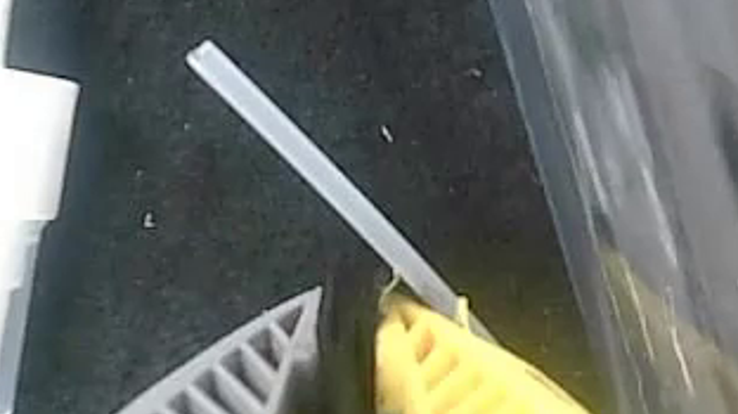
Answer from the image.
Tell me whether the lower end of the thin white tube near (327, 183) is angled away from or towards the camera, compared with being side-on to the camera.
Towards the camera

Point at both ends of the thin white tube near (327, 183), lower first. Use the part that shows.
(457, 313) and (195, 49)

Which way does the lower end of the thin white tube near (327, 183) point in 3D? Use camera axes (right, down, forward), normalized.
[0.69, 0.70, -0.16]

